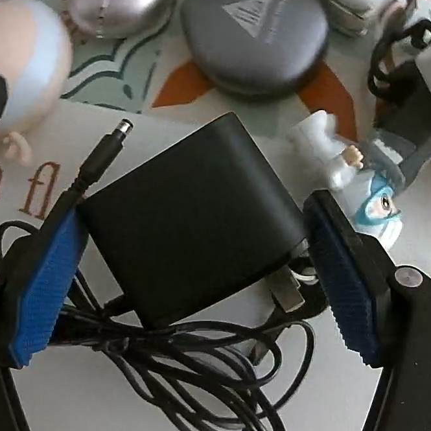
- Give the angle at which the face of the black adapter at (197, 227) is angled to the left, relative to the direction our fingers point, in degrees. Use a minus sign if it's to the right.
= 9
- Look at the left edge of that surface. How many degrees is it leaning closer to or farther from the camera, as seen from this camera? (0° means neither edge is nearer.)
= farther from the camera by 7°
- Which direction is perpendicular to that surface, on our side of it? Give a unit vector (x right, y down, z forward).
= [-0.07, -0.02, -1.00]
